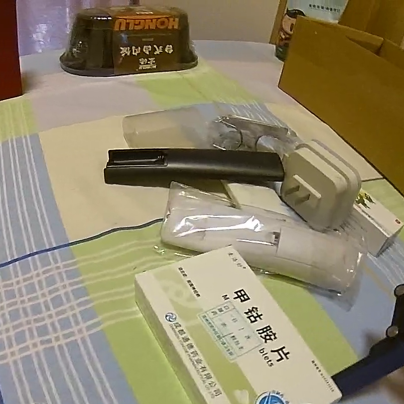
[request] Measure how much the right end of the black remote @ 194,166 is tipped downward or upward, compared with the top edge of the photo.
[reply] 0°.
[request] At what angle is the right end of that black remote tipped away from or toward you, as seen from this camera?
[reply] Away by 4°.
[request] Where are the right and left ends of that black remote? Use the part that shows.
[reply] 284,168 and 103,169
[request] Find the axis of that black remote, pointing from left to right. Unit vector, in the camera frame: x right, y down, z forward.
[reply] x=1.00, y=-0.01, z=0.08
